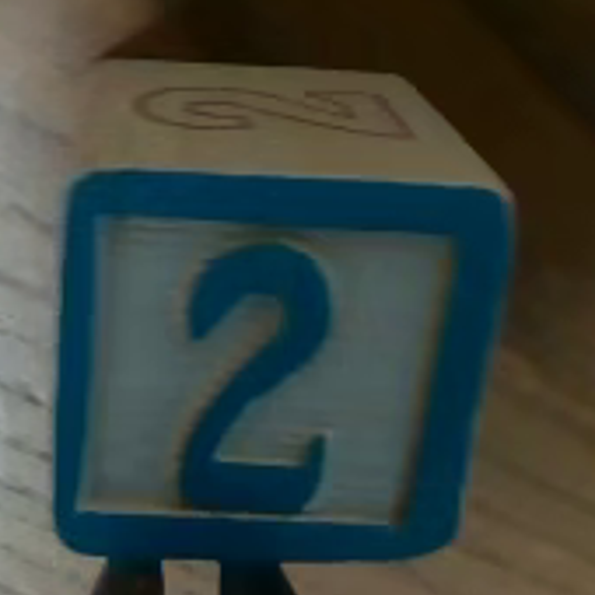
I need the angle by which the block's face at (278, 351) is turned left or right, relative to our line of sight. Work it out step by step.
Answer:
Normal (right, down, forward): [0.14, 0.39, -0.91]
Result: 8° right
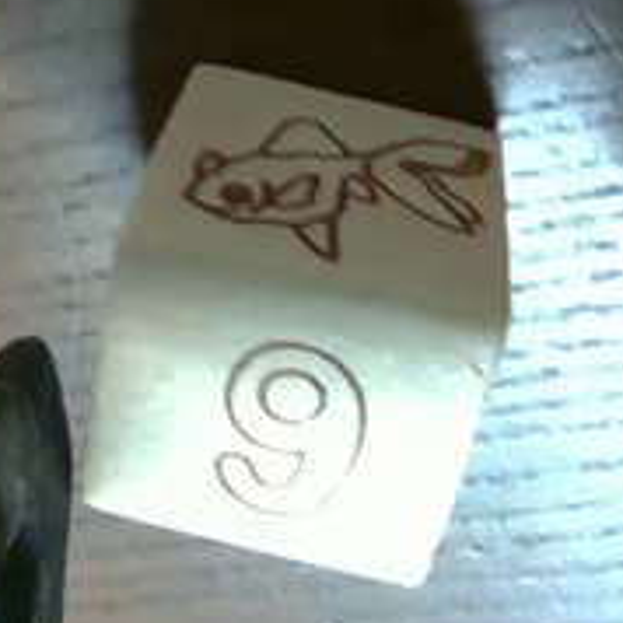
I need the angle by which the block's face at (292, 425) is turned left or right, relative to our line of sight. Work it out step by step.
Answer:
Normal (right, down, forward): [-0.14, 0.58, -0.80]
Result: 11° left
